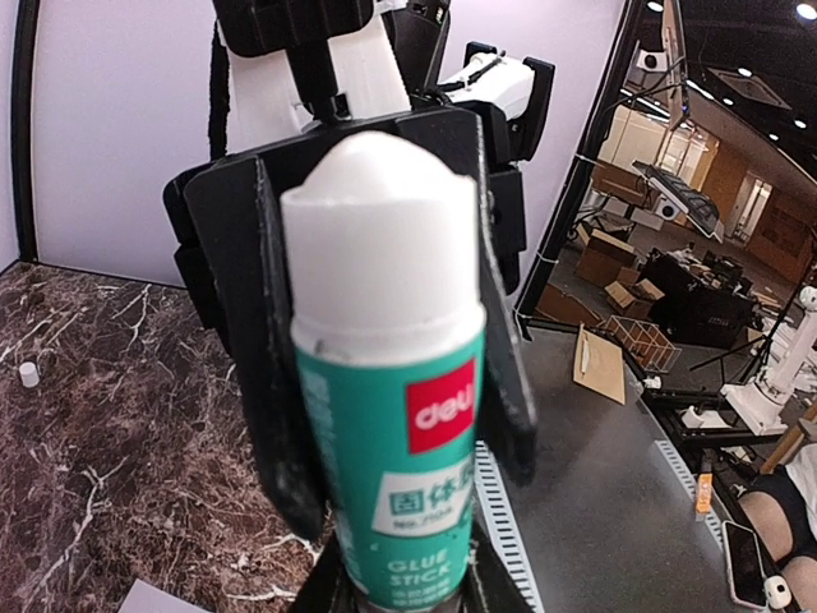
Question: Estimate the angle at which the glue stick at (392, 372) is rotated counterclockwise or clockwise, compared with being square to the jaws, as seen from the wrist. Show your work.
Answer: Ends: upper (371, 132); lower (416, 611)
Axis, lower to upper (right, down, forward): x=-0.07, y=-0.93, z=-0.35
Fingers: x=-0.02, y=-0.40, z=0.92
Result: 3 deg counterclockwise

